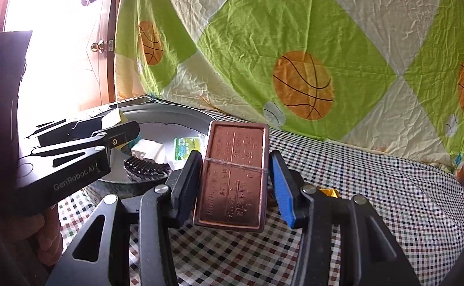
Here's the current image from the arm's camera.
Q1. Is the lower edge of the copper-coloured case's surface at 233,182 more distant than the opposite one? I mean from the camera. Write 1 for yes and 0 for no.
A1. 0

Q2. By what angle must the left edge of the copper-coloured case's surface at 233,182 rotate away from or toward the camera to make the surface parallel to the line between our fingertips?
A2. turn it 2° toward the camera

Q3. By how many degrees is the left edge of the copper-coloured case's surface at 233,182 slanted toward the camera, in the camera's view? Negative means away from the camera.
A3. -2

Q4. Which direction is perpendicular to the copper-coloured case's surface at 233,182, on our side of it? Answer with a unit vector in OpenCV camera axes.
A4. (-0.04, -0.43, -0.90)

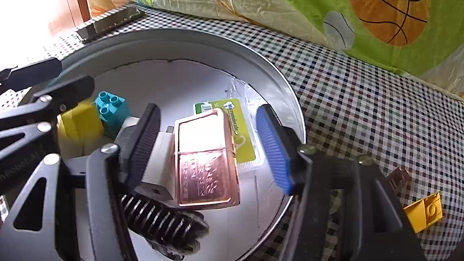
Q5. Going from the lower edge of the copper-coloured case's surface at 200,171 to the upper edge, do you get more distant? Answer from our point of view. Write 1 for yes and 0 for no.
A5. 1

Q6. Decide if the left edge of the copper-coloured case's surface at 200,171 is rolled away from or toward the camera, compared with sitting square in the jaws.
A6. away from the camera

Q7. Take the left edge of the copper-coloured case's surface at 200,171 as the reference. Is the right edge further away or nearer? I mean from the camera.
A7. nearer

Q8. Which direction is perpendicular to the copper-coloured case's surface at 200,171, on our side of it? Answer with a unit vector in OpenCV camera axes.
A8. (-0.20, -0.47, -0.86)

